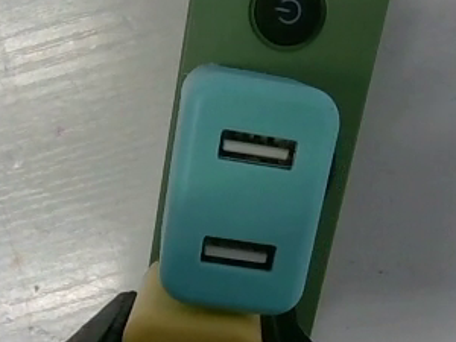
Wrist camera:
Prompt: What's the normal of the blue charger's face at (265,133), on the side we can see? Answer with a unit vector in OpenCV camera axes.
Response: (-0.04, 0.18, -0.98)

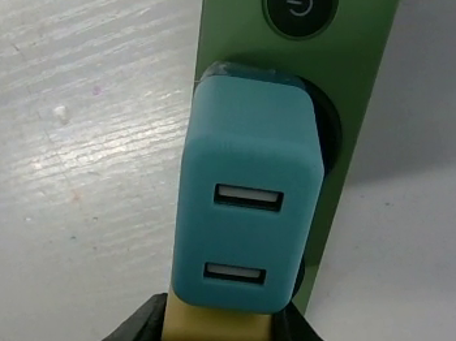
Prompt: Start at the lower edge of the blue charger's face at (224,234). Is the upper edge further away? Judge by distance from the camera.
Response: No

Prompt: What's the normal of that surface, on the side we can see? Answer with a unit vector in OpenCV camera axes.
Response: (-0.06, 0.42, -0.91)

